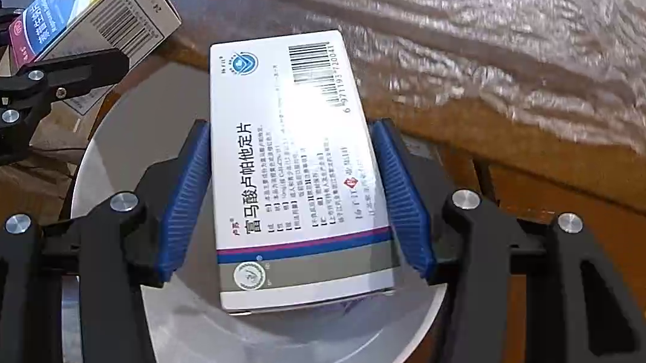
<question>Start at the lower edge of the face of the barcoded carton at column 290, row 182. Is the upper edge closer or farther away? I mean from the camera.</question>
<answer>farther away</answer>
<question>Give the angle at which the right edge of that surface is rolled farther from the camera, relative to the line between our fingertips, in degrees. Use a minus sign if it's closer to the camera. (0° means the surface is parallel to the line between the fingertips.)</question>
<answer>-1</answer>
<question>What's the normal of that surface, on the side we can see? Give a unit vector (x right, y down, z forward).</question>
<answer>x=0.05, y=-0.29, z=-0.96</answer>
